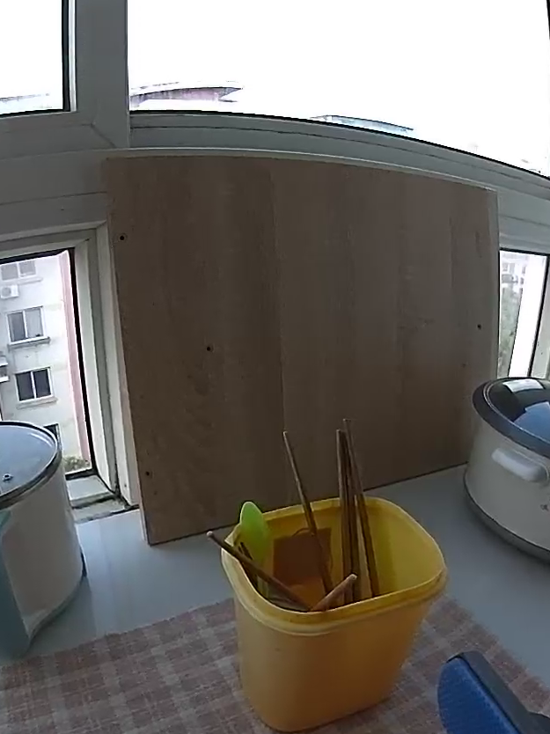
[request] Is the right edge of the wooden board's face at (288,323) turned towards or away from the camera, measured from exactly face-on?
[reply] Away
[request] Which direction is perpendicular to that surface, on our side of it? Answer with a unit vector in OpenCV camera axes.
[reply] [0.48, 0.14, -0.87]
